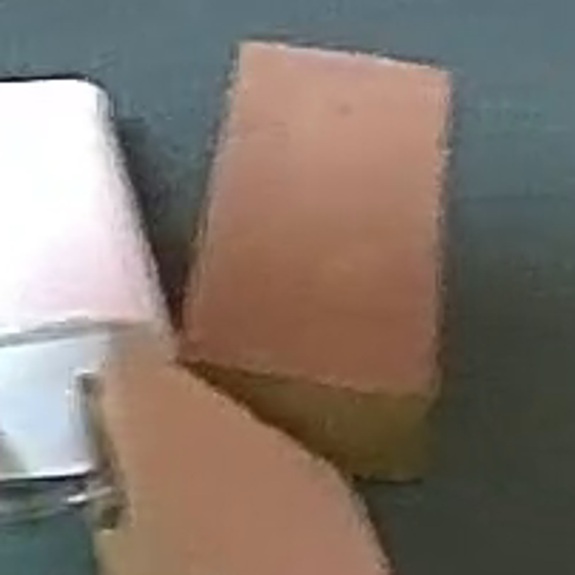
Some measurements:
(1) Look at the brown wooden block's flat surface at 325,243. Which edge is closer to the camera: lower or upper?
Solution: Lower
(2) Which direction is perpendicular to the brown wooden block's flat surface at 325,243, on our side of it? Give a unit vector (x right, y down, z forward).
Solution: [0.13, -0.73, -0.67]
